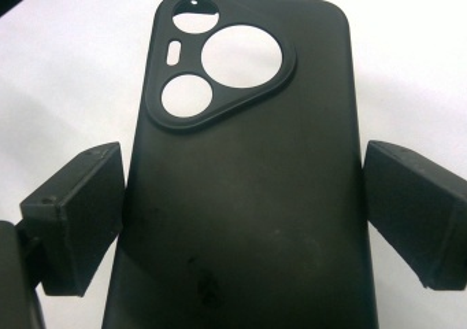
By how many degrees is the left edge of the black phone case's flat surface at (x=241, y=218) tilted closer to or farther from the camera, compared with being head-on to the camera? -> Closer by 2 deg.
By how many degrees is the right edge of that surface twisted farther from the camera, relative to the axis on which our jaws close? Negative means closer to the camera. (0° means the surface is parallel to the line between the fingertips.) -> -2
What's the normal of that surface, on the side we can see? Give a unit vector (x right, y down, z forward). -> [0.01, -0.26, -0.96]
